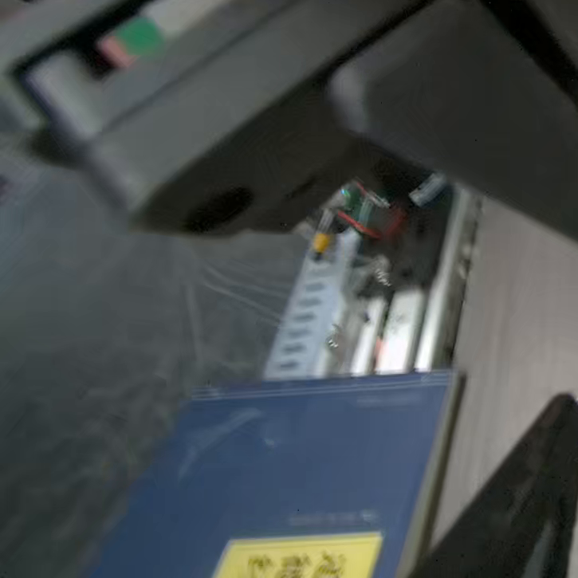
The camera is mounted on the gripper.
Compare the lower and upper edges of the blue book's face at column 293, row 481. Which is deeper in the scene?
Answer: Upper
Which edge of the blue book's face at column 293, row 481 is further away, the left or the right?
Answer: Left
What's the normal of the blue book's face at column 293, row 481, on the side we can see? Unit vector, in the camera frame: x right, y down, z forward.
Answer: [-0.61, -0.44, -0.66]
